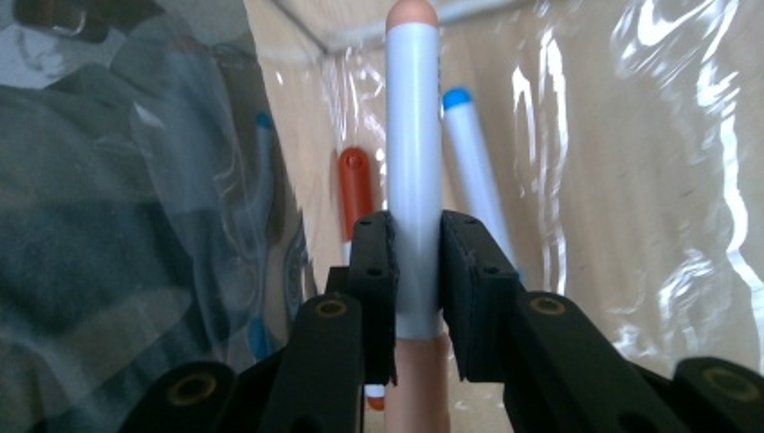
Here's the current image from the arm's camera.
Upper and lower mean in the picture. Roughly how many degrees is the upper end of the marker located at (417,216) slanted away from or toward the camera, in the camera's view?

Away by 3°.

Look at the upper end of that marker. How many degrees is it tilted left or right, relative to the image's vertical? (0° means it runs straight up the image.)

Left by 2°.

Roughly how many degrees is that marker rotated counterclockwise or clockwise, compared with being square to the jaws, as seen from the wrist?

Counterclockwise by 2°.

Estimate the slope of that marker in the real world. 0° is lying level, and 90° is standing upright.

6°.

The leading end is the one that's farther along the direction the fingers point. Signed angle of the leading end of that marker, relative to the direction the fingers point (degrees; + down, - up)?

-69

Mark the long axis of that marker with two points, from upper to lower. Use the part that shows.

(409,0) and (424,432)

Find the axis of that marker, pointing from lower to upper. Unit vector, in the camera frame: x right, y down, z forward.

x=-0.03, y=-1.00, z=0.04

